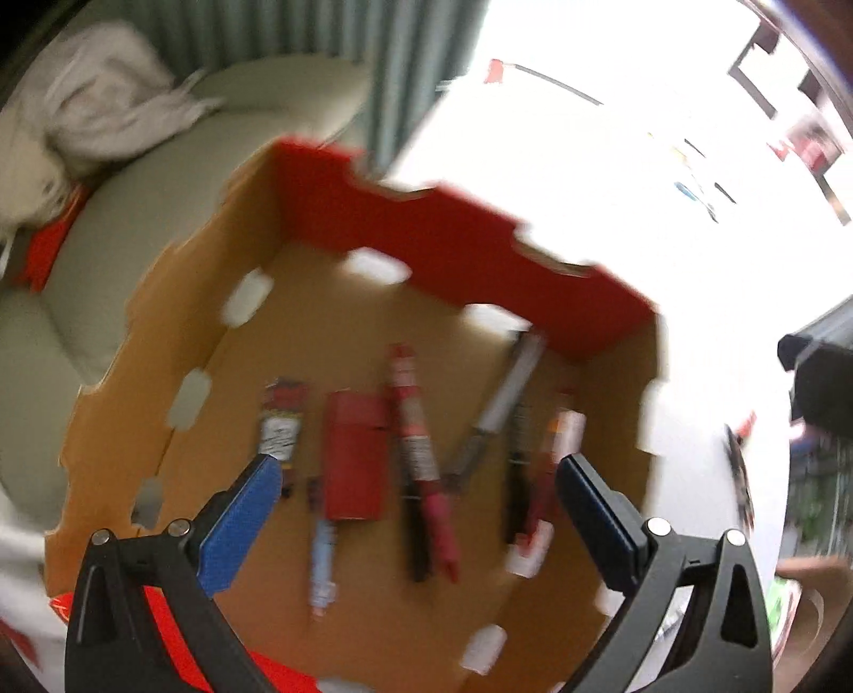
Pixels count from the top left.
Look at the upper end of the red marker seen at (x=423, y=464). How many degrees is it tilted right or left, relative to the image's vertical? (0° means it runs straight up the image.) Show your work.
Ends: upper (x=393, y=345); lower (x=454, y=582)
Result: left by 14°
